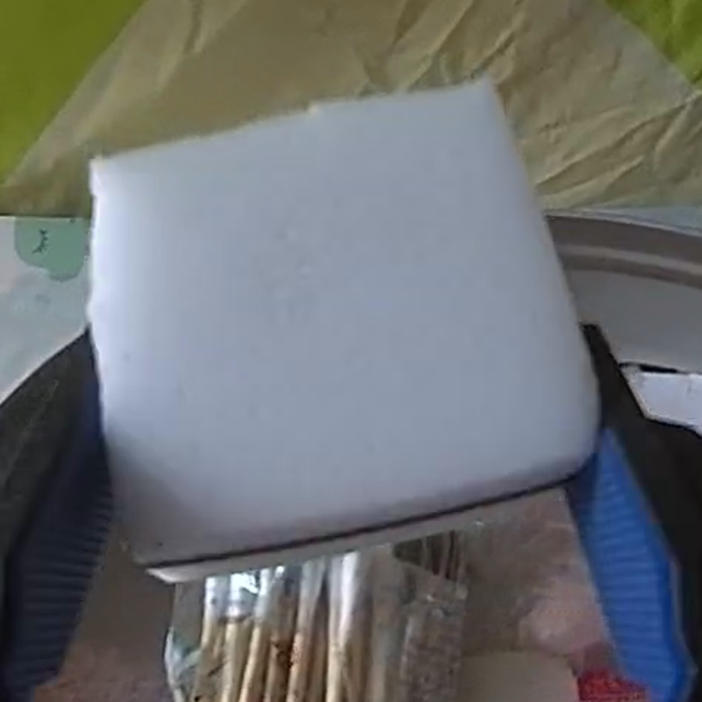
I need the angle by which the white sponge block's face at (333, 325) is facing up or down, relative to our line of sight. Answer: 23° up
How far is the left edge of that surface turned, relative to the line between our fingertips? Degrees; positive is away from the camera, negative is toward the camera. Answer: 2
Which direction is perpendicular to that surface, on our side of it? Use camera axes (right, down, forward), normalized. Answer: x=-0.01, y=-0.37, z=-0.93
